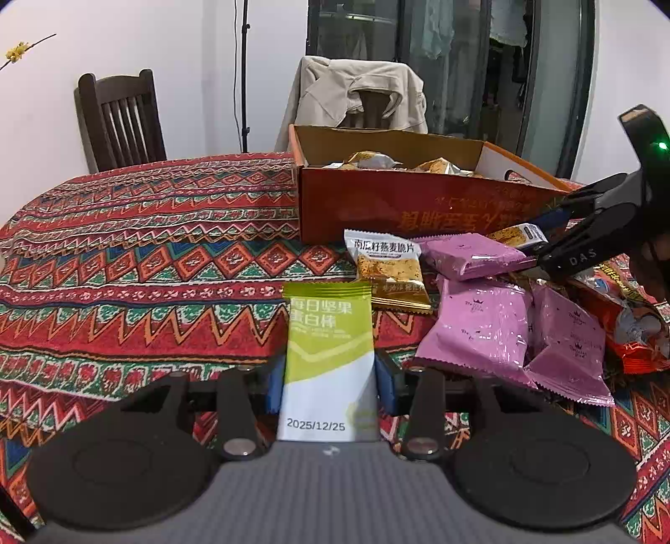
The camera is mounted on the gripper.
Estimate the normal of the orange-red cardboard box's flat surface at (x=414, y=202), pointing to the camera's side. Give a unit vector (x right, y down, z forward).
[0.15, 0.61, -0.78]
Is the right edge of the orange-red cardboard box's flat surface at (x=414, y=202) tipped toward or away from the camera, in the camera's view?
Away
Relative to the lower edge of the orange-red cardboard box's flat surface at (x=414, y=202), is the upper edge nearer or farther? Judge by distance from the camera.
Nearer
